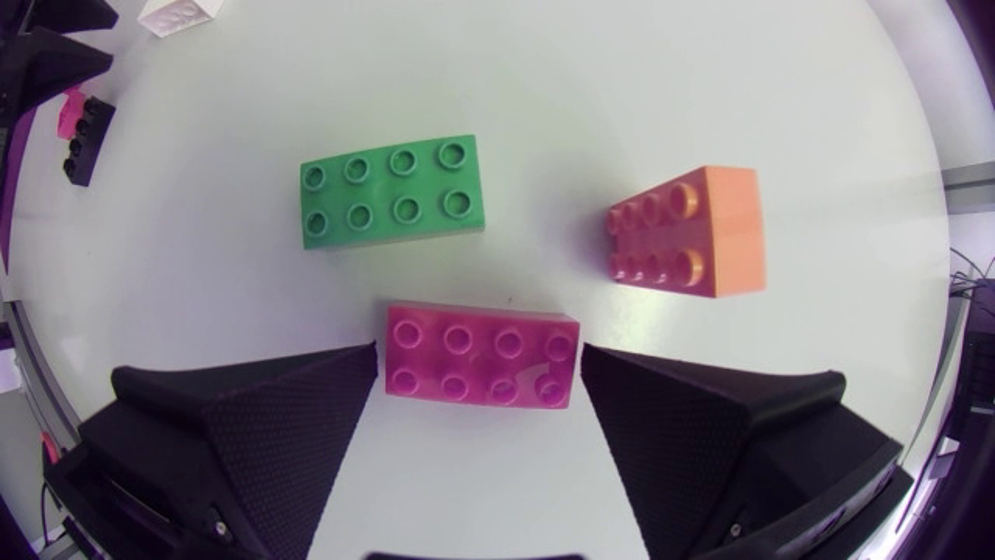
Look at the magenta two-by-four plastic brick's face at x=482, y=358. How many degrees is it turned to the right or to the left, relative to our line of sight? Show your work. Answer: Normal (right, down, forward): [0.04, 0.03, -1.00]
Result: 0°
